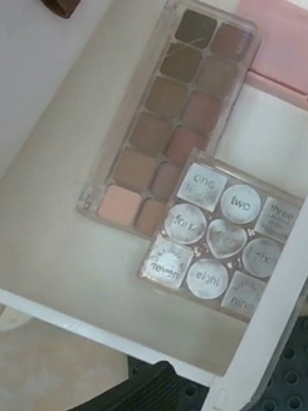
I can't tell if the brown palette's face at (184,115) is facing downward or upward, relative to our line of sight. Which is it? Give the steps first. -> Normal (right, down, forward): [-0.26, -0.24, -0.94]
Result: upward
